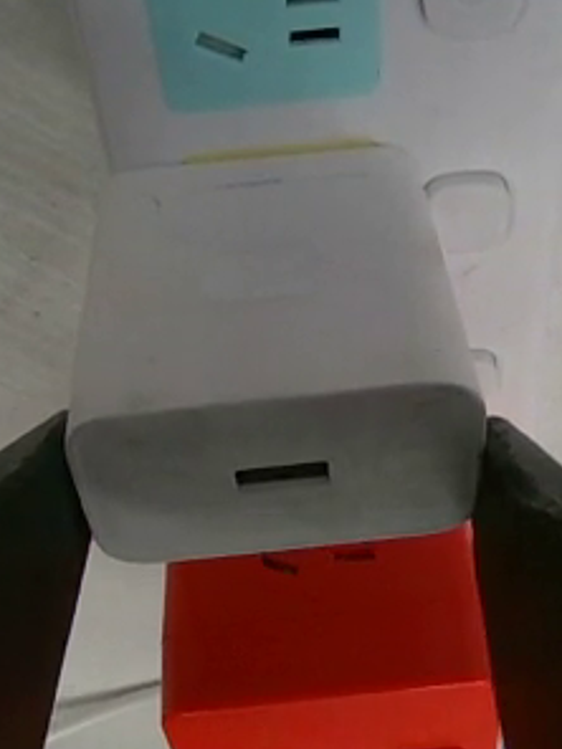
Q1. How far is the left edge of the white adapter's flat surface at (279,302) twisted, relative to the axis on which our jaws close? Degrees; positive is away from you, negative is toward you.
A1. 5

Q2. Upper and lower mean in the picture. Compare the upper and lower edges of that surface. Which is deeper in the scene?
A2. Upper.

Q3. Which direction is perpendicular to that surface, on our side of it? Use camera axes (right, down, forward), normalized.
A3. x=-0.11, y=-0.67, z=-0.74

